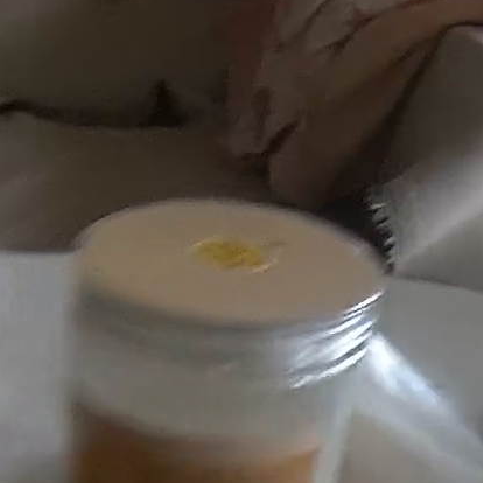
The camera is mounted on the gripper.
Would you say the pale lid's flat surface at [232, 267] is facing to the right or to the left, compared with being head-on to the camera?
To the right.
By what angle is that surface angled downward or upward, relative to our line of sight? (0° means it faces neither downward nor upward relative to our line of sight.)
65 degrees upward.
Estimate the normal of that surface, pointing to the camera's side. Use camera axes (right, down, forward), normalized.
[0.13, -0.91, -0.39]
